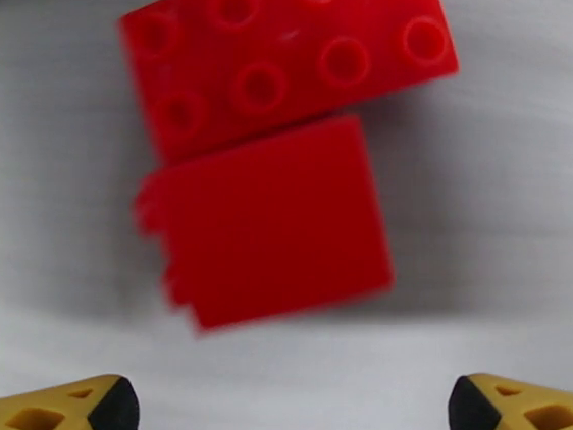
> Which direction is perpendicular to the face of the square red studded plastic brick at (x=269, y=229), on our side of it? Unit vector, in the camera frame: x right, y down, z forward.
x=0.01, y=0.25, z=-0.97
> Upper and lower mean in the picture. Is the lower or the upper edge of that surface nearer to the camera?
the upper edge
